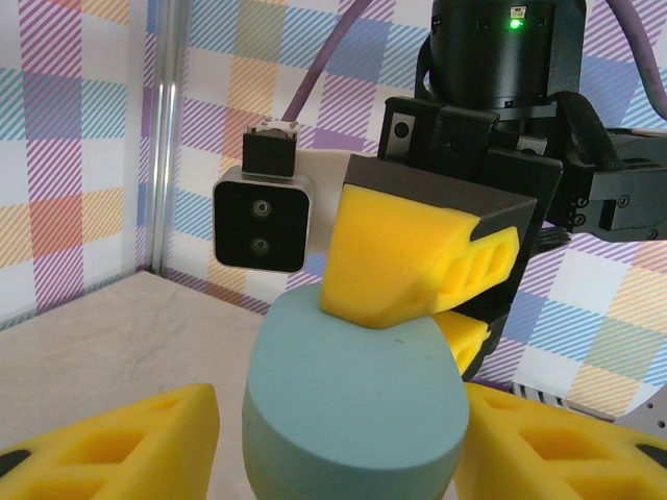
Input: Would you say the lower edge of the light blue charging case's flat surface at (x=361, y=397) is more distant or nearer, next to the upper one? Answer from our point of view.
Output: Nearer.
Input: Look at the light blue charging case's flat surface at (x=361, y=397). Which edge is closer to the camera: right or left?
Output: Left.
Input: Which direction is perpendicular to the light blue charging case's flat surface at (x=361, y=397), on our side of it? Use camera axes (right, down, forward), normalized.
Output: [0.14, -0.89, -0.43]
